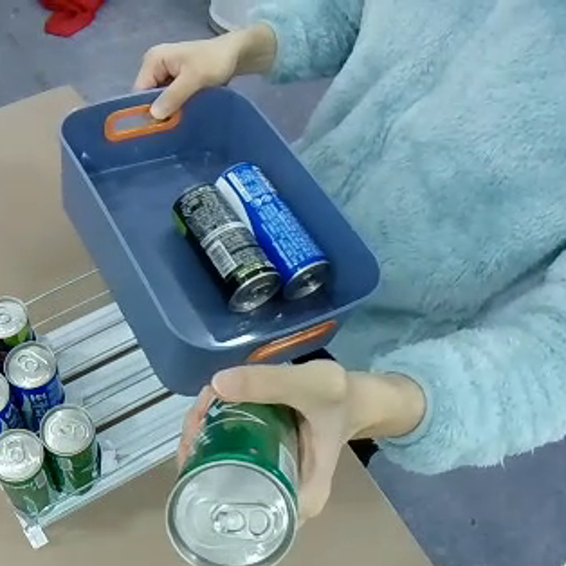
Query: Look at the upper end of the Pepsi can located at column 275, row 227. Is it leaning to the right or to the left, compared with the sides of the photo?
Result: Left.
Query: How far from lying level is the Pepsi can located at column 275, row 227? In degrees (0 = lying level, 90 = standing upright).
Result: 3°.
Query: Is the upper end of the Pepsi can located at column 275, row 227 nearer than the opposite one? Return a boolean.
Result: False
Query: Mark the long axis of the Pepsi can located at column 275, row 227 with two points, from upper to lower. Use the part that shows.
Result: column 230, row 167 and column 319, row 288
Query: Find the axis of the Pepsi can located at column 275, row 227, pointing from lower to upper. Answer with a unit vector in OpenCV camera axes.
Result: x=-0.53, y=-0.77, z=0.35
